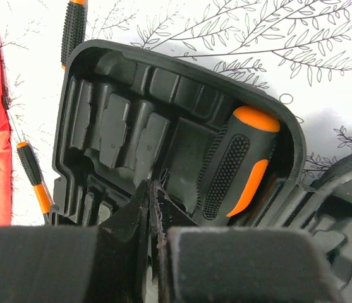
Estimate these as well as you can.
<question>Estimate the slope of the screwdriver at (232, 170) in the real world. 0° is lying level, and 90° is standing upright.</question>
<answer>2 degrees.</answer>
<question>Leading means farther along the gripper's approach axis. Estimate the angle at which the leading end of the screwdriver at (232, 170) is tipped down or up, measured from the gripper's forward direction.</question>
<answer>67 degrees up.</answer>
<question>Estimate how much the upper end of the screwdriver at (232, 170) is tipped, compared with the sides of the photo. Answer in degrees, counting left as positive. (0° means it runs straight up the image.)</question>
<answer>-23</answer>
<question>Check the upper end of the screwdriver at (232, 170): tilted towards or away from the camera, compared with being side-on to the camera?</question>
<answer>Towards.</answer>
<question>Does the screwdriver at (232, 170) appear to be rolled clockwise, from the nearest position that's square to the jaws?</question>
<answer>Yes.</answer>
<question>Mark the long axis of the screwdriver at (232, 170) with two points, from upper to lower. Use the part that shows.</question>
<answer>(258, 109) and (207, 228)</answer>
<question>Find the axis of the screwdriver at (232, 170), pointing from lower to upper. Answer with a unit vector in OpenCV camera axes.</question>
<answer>x=0.26, y=-0.87, z=-0.41</answer>
